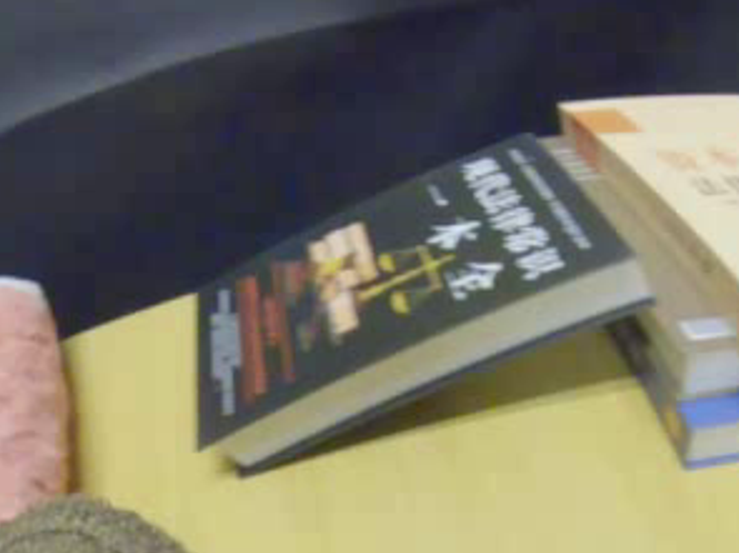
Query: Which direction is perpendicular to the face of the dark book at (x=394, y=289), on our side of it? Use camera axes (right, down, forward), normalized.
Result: [-0.54, -0.63, -0.56]
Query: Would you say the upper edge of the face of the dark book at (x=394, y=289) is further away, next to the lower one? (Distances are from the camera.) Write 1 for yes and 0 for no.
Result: 1
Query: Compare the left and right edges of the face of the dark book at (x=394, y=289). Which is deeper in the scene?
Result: left
